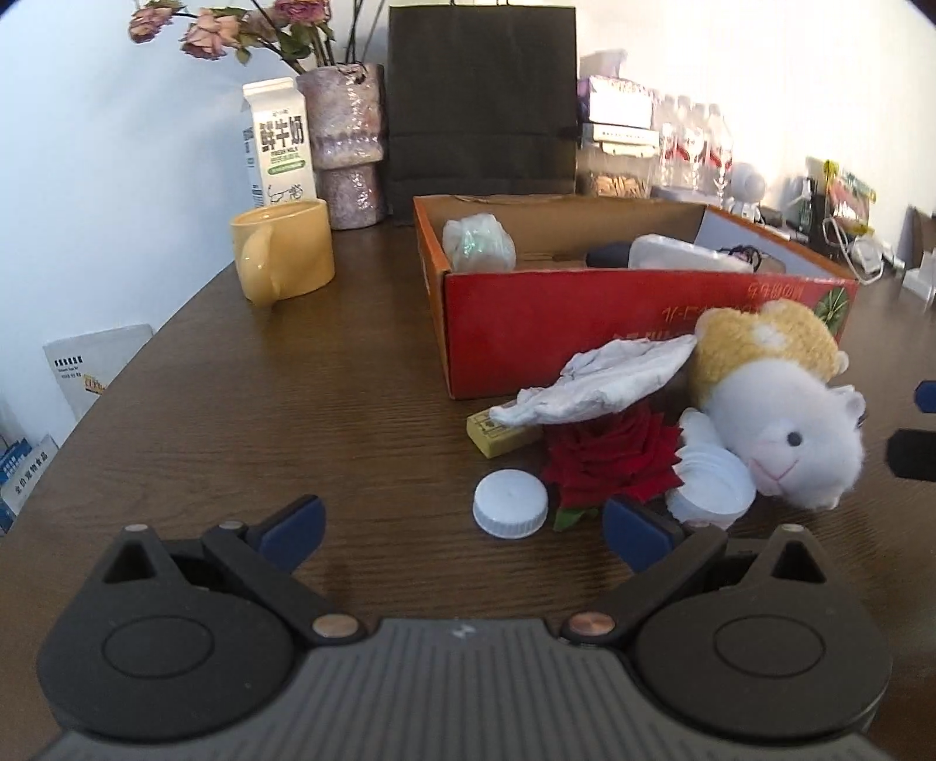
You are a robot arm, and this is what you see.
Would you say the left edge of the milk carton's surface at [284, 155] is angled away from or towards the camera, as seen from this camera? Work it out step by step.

Normal (right, down, forward): x=0.65, y=0.39, z=-0.65
Result: Towards.

